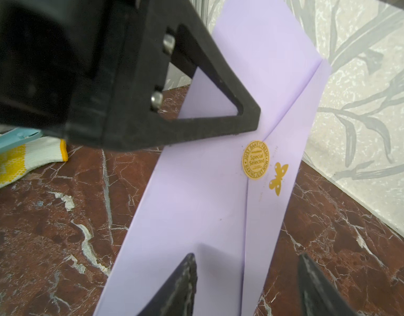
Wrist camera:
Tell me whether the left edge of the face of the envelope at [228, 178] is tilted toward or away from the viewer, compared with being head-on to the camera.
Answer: toward the viewer
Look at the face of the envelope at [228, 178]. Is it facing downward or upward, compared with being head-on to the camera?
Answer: downward
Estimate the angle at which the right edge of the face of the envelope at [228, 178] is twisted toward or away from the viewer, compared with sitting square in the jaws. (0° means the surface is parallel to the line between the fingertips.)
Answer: away from the viewer by 35°
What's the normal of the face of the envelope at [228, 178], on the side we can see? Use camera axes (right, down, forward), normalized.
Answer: [0.36, 0.08, -0.93]
